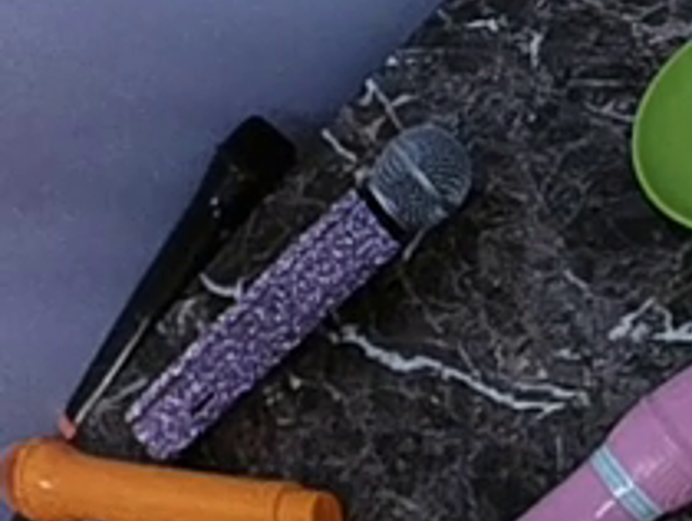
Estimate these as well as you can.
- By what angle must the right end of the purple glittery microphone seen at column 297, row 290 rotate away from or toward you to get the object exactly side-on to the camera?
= turn it 12° away from me
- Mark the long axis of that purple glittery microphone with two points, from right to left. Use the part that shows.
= column 458, row 144 and column 141, row 443
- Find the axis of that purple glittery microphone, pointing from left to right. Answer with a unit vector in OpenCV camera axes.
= (0.74, -0.65, -0.15)
